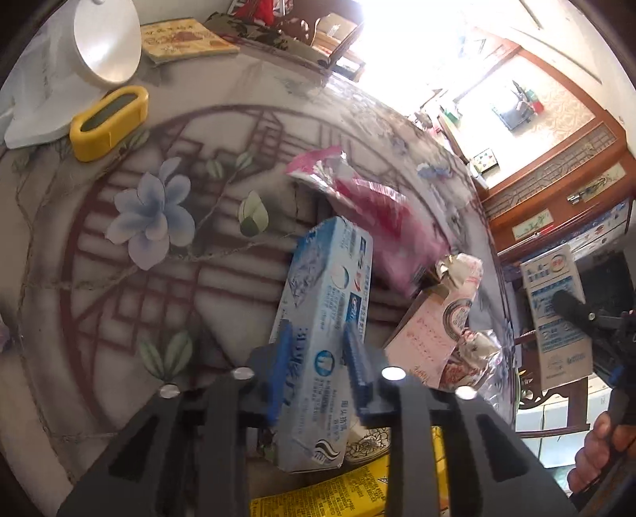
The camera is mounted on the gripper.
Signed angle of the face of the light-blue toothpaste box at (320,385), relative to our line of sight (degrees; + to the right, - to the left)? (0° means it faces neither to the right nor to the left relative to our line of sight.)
36
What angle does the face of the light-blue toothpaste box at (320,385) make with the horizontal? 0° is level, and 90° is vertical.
7 degrees
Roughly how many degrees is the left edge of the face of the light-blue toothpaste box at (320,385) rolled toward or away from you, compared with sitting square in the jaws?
toward by 34 degrees
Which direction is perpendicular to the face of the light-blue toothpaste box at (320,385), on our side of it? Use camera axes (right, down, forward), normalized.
[0.58, -0.36, -0.73]
